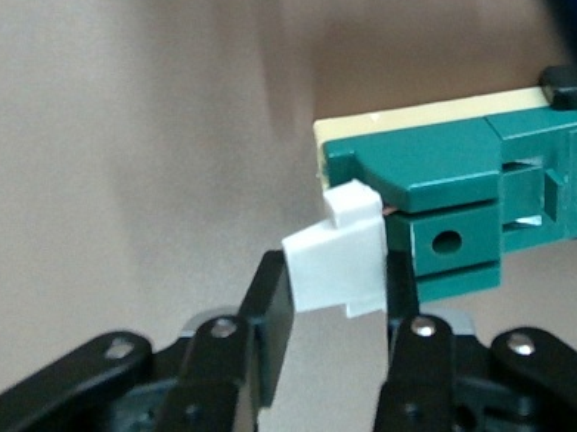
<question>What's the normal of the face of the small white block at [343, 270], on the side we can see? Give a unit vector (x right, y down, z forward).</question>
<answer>x=0.11, y=0.44, z=-0.89</answer>
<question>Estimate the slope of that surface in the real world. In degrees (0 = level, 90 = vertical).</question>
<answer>7°</answer>
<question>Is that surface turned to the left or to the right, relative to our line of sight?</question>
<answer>to the right</answer>
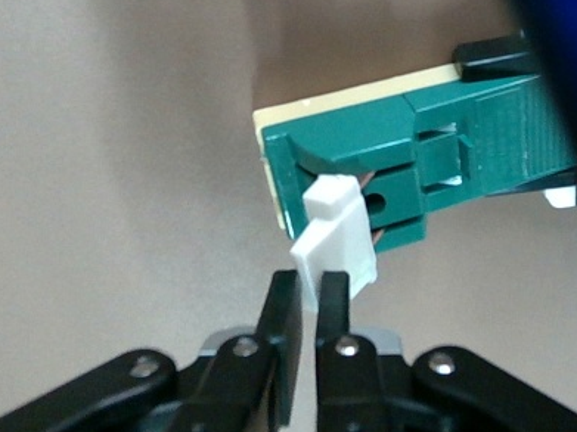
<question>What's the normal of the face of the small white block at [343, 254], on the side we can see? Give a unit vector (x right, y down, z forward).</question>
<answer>x=0.73, y=0.11, z=-0.68</answer>
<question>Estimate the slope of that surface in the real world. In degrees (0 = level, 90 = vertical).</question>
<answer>44°</answer>
